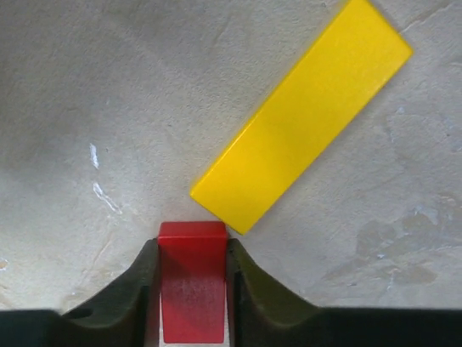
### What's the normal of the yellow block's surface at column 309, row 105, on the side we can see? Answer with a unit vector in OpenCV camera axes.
x=0.09, y=0.26, z=-0.96

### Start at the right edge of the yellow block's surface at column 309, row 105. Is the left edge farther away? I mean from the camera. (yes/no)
No.

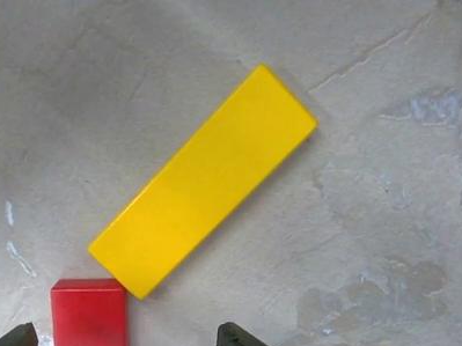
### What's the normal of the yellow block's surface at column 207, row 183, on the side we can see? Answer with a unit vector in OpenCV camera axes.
x=0.14, y=0.02, z=-0.99

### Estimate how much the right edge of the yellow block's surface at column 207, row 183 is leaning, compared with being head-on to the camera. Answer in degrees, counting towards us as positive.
-5

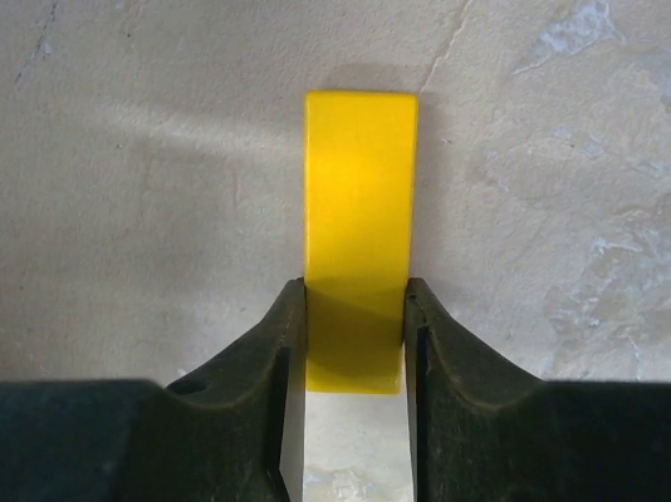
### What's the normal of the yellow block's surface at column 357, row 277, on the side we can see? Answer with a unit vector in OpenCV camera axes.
x=-0.03, y=0.28, z=-0.96

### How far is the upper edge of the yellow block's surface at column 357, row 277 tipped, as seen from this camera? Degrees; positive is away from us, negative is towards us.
-19

